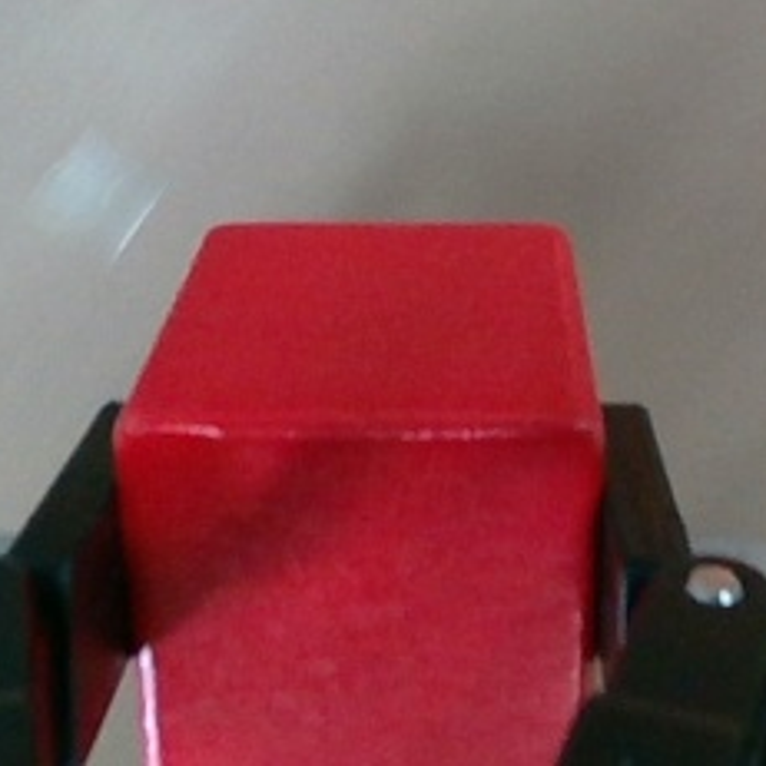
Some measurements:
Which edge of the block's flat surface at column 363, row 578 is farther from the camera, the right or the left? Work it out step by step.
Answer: Normal (right, down, forward): x=-0.10, y=0.49, z=-0.87
Result: Left
